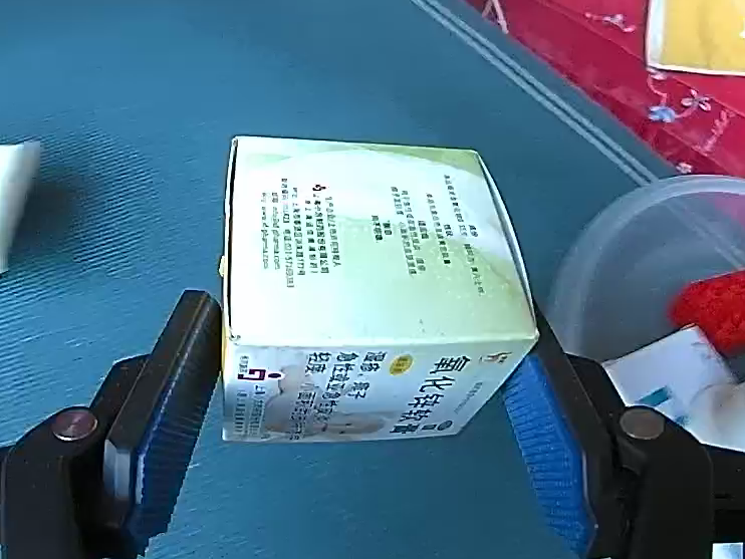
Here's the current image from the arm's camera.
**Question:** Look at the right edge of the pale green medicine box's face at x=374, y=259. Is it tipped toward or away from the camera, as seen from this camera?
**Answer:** Away

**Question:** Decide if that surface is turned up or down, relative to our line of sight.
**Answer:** Up

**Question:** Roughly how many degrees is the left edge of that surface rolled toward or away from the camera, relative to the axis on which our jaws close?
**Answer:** 7 deg toward

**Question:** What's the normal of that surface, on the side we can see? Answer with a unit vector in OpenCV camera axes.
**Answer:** (0.17, -0.53, -0.83)

